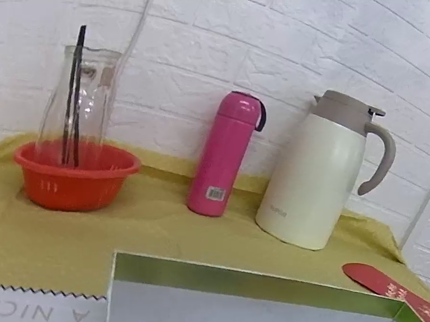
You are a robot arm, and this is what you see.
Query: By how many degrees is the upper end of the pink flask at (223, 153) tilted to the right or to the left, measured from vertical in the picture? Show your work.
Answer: Ends: upper (249, 94); lower (200, 215)
Result: to the right by 22°
